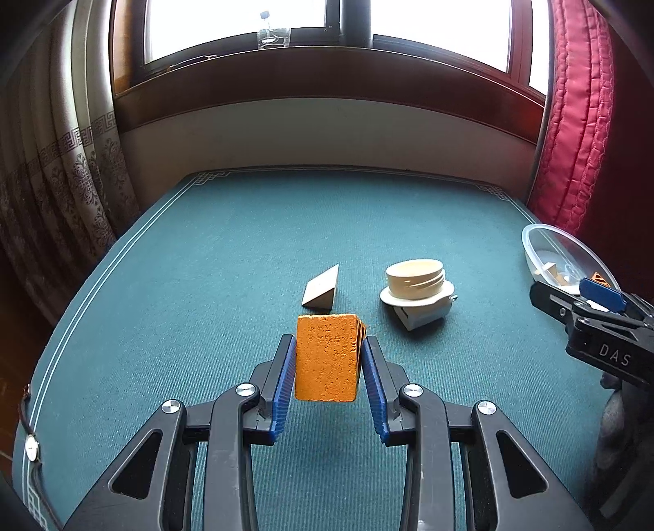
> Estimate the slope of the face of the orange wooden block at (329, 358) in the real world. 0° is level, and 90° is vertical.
36 degrees
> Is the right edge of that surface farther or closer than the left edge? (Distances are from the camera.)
closer
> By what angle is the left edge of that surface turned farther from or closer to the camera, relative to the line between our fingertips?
farther by 12 degrees
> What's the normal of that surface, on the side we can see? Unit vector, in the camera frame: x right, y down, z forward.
[-0.20, -0.27, -0.94]
